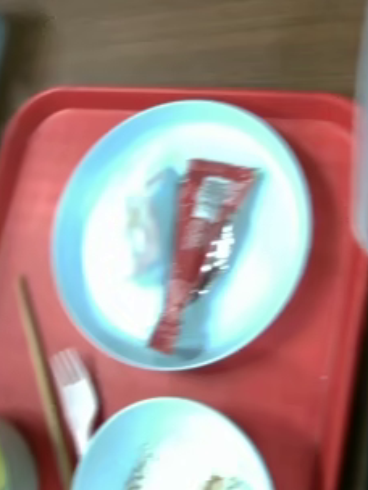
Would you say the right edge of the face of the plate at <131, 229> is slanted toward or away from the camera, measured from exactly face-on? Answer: toward the camera
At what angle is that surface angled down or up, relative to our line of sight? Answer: 15 degrees up
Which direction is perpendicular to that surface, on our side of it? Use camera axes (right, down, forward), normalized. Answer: x=-0.43, y=-0.19, z=-0.88
